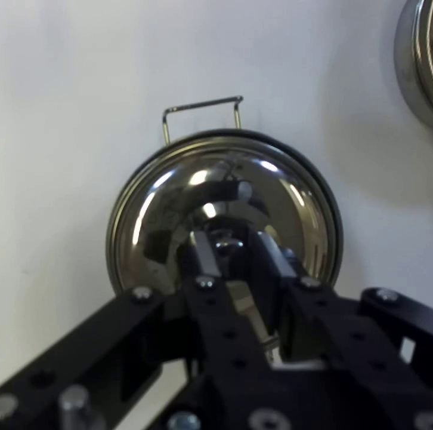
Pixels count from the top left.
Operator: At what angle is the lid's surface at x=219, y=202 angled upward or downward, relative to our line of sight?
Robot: 6 deg down
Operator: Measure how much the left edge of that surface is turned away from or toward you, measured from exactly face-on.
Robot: 7 deg toward
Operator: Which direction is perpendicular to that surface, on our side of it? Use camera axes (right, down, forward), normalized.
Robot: [0.12, 0.13, -0.98]
